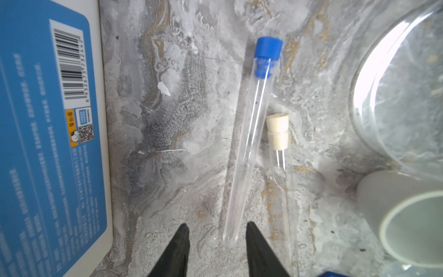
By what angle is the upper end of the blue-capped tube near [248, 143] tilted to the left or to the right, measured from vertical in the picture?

to the right by 11°

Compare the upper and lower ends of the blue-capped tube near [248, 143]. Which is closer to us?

the upper end

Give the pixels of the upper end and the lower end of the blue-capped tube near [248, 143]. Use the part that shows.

[270, 36] and [228, 245]

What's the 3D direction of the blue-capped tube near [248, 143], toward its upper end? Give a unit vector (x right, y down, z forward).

(0.14, -0.94, -0.32)

